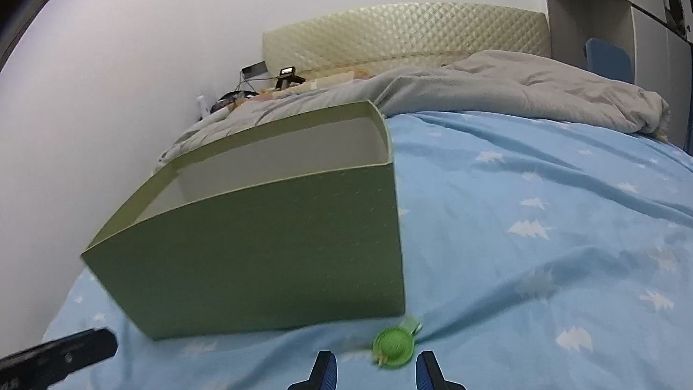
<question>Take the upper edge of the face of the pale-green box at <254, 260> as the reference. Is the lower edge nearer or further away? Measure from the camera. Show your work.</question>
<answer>Normal (right, down, forward): (-0.04, 0.42, -0.91)
Result: further away</answer>
